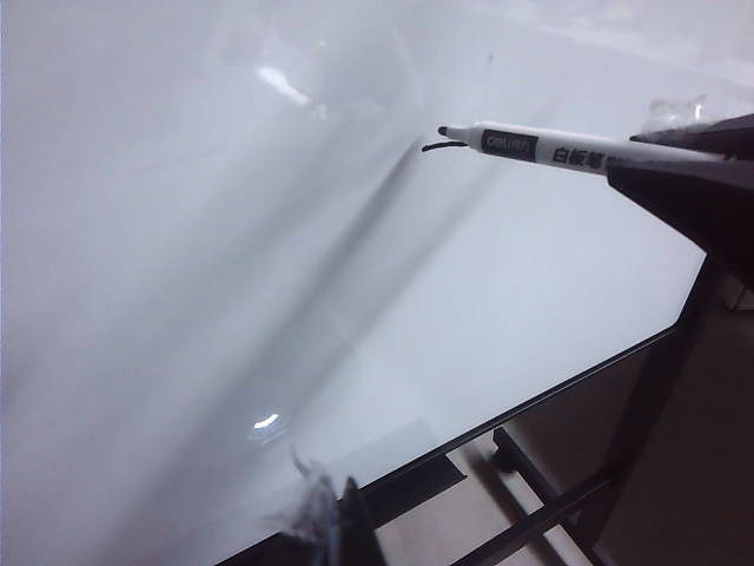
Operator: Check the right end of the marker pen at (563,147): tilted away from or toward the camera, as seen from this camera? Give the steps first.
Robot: Ends: right (723,163); left (424,133)
Axis, left to right (right, down, forward): x=0.73, y=0.25, z=-0.64
Result: Toward.
